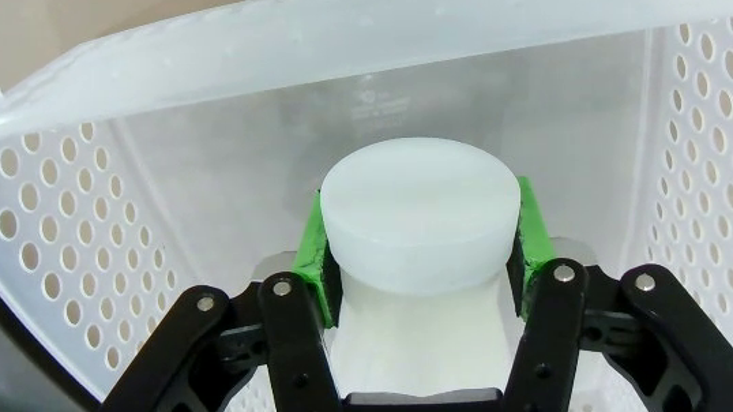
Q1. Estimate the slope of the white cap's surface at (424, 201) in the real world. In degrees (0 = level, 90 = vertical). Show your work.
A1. Normal (right, down, forward): [-0.08, -0.64, -0.76]
Up: [-0.01, 0.65, -0.76]
Result: 81°

